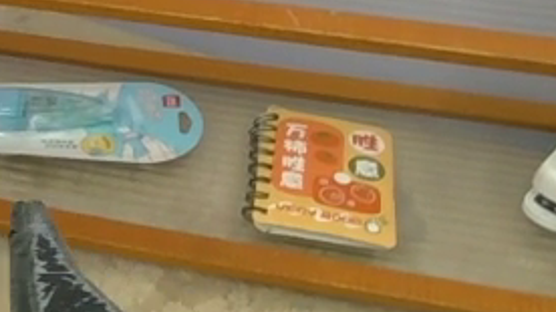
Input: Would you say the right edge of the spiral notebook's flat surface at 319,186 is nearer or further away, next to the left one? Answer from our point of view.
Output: Further away.
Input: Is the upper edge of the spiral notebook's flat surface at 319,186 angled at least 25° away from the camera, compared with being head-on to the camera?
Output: Yes.
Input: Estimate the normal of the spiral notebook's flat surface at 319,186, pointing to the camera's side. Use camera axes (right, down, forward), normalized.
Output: [0.18, -0.73, -0.66]
